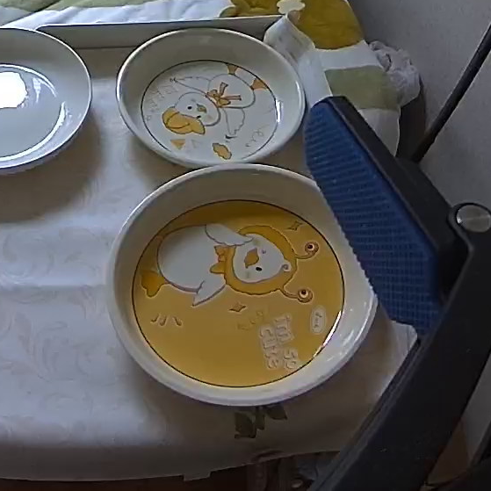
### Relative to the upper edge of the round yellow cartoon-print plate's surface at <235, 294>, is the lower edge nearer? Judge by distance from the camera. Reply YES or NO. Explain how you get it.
Normal (right, down, forward): (0.18, -0.43, -0.89)
Result: YES

